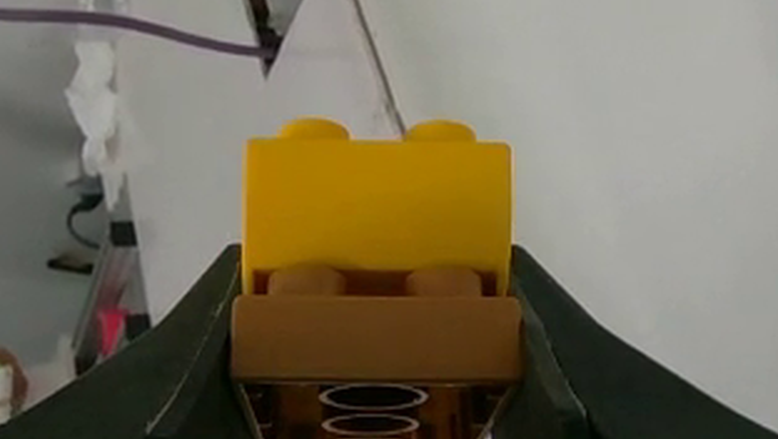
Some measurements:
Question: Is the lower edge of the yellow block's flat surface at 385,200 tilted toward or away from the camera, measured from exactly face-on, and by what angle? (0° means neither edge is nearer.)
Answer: 3° toward

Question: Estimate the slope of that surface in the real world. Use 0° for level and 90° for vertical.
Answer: 62°

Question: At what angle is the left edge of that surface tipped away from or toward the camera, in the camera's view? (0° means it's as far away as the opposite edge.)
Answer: 0°

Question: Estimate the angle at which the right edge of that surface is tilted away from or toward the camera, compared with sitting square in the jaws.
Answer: 0°

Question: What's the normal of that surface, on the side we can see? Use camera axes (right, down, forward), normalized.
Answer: x=0.00, y=-0.03, z=-1.00

